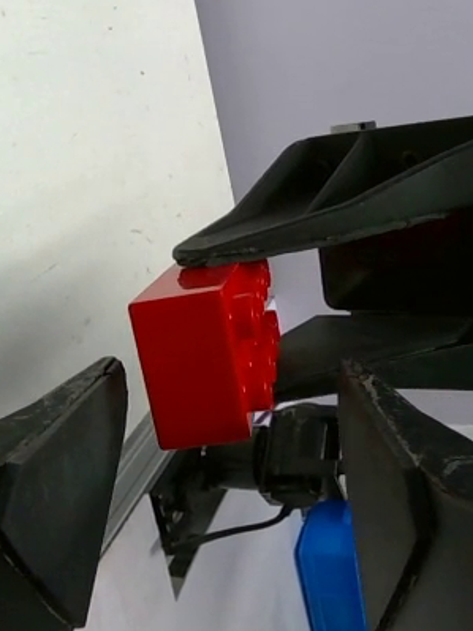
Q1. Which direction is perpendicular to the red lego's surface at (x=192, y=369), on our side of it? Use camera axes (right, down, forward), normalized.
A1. [-0.02, 0.25, -0.97]

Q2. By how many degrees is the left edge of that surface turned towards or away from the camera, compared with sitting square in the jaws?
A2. towards the camera by 1°

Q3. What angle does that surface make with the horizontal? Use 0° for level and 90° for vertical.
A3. 71°

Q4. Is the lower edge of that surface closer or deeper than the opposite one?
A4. deeper

